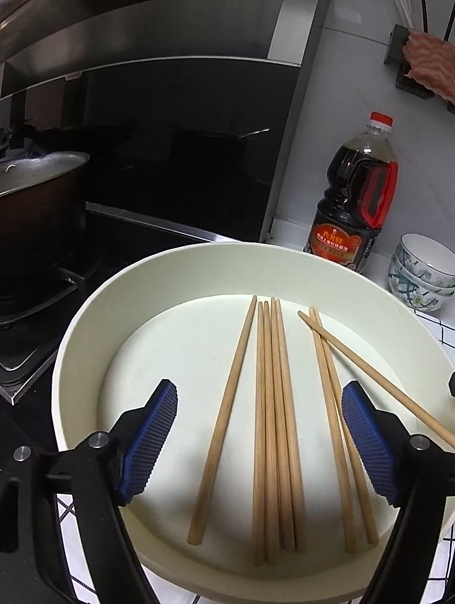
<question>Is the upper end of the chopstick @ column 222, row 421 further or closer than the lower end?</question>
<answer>Further</answer>
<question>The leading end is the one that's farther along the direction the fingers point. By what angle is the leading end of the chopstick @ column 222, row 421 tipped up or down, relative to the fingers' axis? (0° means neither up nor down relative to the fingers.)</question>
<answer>Up by 23°</answer>
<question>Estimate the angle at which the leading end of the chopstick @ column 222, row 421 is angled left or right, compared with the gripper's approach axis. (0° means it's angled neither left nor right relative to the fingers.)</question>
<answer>Right by 9°</answer>
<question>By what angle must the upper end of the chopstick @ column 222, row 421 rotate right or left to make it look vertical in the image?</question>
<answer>Turn it left by 14°</answer>
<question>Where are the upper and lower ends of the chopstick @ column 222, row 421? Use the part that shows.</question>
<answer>column 255, row 295 and column 192, row 544</answer>
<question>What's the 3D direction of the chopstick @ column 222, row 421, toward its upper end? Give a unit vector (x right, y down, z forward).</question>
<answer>(0.23, -0.59, 0.78)</answer>
